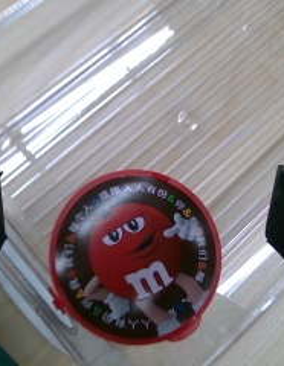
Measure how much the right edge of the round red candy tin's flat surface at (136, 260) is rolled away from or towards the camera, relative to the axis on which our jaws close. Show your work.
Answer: Normal (right, down, forward): x=0.08, y=-0.22, z=-0.97
Line between the fingertips: x=1.00, y=0.00, z=0.09
Result: 0°
